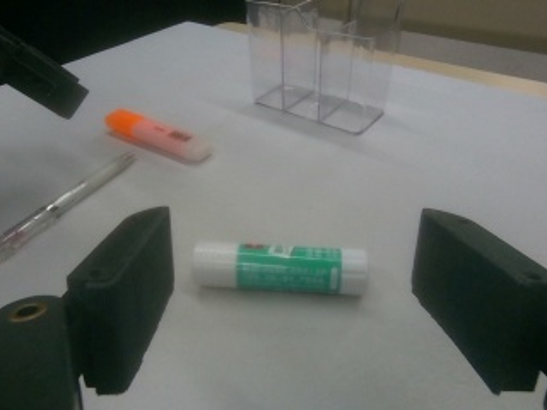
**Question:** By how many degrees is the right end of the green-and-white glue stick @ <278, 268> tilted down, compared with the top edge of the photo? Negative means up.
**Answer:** 3

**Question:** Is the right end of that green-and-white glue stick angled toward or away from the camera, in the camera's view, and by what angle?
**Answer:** 3 deg toward.

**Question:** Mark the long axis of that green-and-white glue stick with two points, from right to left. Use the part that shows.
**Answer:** <368, 273> and <191, 264>

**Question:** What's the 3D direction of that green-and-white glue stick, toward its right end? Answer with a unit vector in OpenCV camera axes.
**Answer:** (1.00, 0.03, -0.07)

